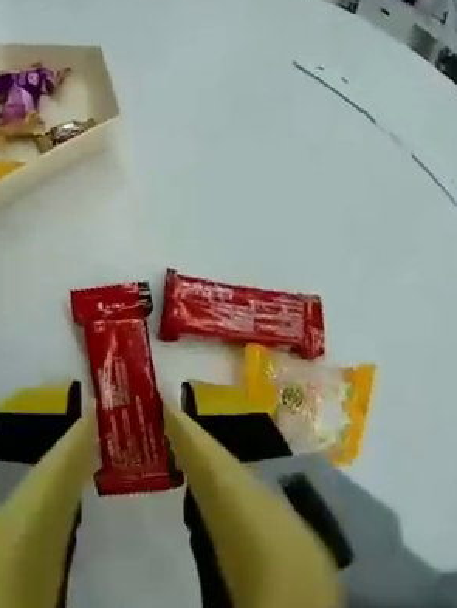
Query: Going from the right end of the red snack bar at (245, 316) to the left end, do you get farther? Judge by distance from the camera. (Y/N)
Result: N
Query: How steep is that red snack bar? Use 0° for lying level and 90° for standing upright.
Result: 2 degrees
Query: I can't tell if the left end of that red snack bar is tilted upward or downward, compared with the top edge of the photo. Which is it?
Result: up
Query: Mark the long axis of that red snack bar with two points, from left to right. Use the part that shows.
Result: (161, 302) and (329, 326)
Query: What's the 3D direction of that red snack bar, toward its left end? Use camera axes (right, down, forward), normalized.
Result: x=-0.96, y=-0.16, z=-0.24
